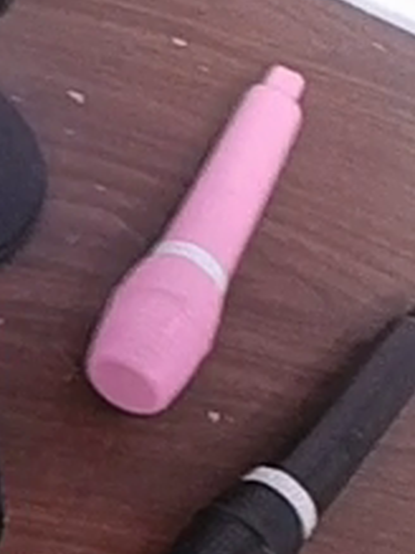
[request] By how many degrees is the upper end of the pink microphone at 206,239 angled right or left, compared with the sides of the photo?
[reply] 28 deg right
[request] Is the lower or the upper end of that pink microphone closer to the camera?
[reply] The lower end
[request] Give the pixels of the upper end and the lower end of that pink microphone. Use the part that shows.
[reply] 291,70 and 114,404
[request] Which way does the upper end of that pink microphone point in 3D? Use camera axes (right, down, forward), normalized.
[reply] [0.35, -0.65, 0.67]
